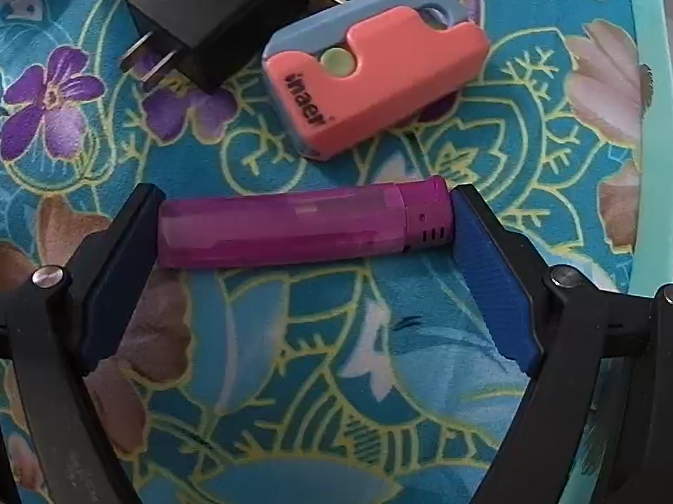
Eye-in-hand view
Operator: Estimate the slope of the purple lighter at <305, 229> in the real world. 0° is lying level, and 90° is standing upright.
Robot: 1 deg.
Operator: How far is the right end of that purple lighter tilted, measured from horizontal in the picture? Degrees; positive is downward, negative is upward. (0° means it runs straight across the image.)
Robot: -5
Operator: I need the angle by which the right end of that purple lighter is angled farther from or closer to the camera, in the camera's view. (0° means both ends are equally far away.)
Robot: Farther from the camera by 1 deg.
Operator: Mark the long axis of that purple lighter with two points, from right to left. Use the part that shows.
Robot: <453, 209> and <156, 237>
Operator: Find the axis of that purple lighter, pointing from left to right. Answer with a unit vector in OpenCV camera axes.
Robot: [0.99, -0.11, 0.07]
